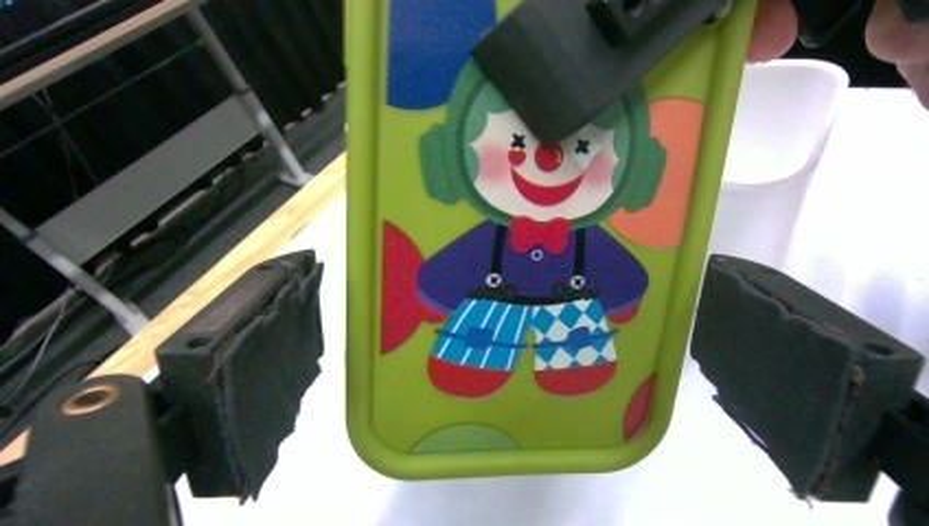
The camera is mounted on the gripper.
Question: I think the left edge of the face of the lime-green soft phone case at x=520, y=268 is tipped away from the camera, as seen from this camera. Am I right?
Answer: no

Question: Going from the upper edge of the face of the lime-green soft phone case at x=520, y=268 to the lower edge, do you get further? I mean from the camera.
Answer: yes

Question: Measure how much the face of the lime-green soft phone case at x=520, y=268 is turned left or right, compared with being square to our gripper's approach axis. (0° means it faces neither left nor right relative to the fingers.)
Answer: right by 7°

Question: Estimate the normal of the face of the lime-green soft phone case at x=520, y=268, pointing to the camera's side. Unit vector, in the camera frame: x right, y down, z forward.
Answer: [0.12, 0.27, -0.95]

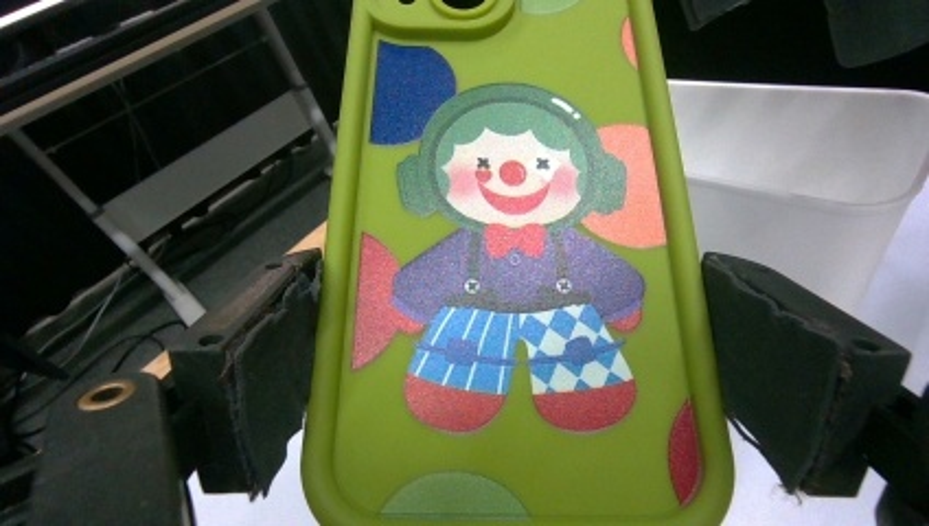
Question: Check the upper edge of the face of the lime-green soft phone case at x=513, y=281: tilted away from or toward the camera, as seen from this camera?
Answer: away

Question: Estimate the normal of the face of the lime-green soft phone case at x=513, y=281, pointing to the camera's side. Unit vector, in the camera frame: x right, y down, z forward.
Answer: [0.02, -0.33, -0.94]

